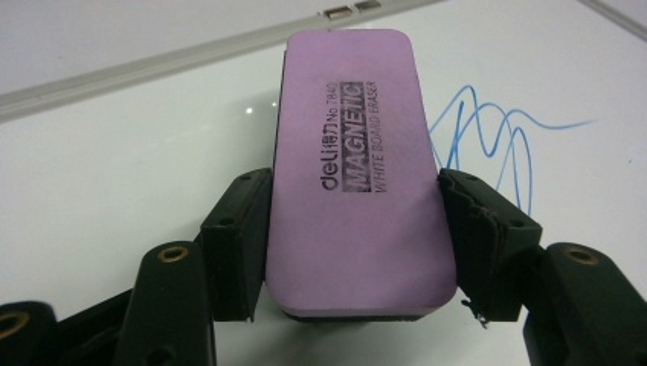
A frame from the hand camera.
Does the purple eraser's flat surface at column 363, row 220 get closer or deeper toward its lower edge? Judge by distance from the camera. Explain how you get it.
Normal (right, down, forward): x=0.01, y=-0.40, z=-0.91
Result: Closer
